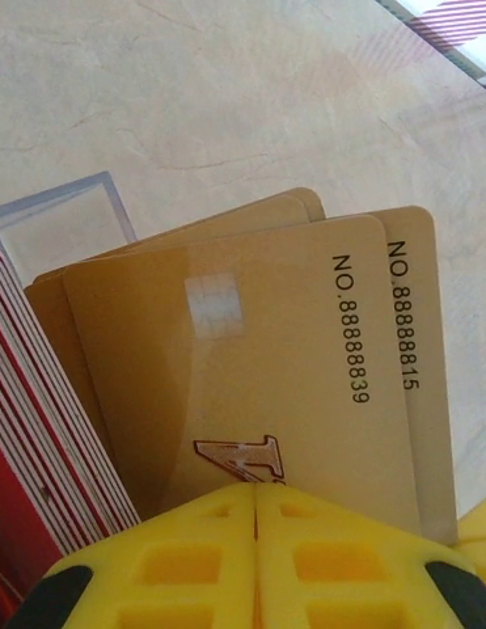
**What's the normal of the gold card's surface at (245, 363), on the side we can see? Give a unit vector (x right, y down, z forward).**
[-0.29, 0.30, -0.91]

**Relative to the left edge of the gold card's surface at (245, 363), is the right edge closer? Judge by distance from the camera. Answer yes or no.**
yes

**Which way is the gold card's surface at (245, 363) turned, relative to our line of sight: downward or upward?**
down

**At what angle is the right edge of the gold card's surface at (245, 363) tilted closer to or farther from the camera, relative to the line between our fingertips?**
closer by 16 degrees

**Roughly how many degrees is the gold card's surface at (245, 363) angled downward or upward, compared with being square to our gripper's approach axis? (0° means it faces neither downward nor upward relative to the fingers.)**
up by 8 degrees

